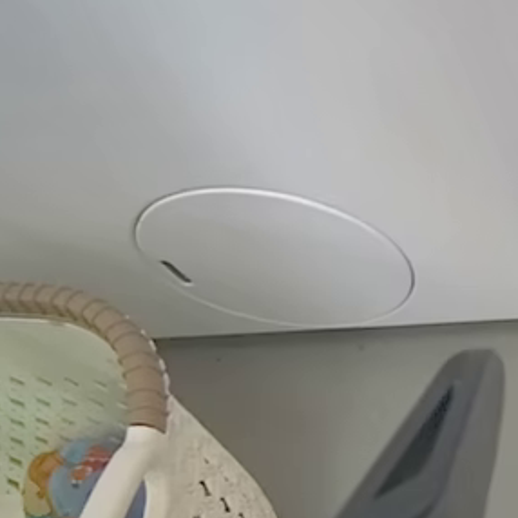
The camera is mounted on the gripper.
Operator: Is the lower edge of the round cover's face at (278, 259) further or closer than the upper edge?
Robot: further
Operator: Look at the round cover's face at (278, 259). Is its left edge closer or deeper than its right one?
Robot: deeper
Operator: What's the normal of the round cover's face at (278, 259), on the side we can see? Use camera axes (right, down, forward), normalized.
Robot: x=-0.23, y=0.85, z=-0.47
